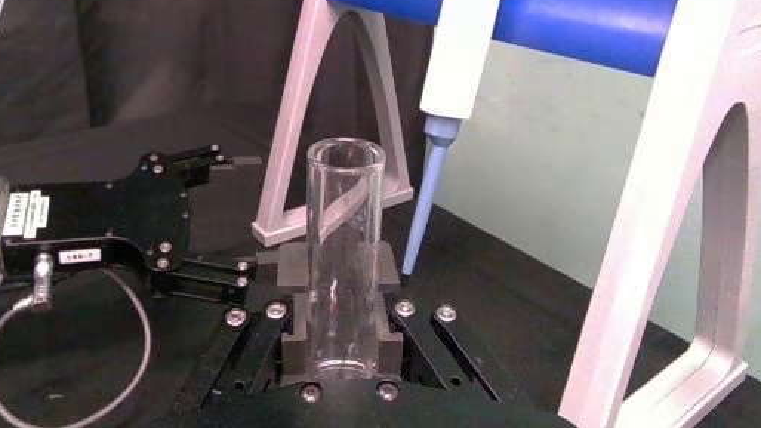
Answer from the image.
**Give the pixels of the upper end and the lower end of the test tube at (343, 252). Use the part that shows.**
(344, 138) and (342, 378)

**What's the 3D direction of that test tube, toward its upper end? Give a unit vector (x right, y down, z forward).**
x=0.03, y=-0.93, z=-0.35

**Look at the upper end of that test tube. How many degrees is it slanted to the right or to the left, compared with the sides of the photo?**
1 degree right

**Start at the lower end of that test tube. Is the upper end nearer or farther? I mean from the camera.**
nearer

